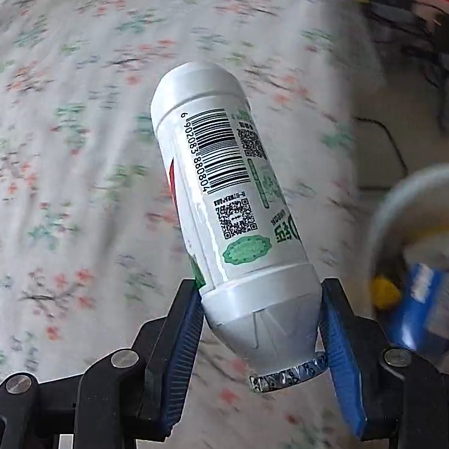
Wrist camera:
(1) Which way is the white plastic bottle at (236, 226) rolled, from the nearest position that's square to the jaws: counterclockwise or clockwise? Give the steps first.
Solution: Ends: upper (183, 64); lower (294, 385)
Axis, lower to upper (right, down, forward): [-0.31, -0.91, 0.27]
Fingers: [0.09, -0.33, 0.94]
Result: Counterclockwise.
